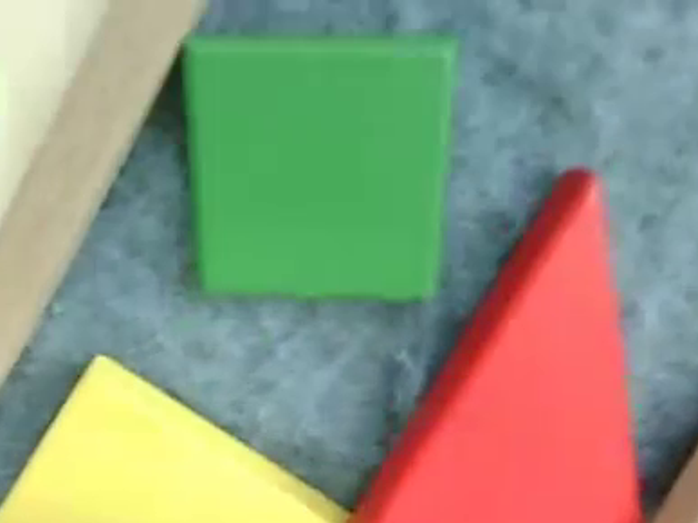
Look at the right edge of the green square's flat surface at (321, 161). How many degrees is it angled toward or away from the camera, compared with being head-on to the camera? 0°
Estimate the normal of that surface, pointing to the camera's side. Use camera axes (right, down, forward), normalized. x=0.03, y=0.24, z=-0.97
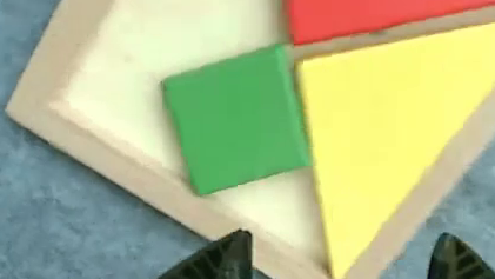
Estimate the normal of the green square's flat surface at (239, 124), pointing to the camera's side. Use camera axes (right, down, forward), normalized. x=-0.09, y=0.30, z=-0.95
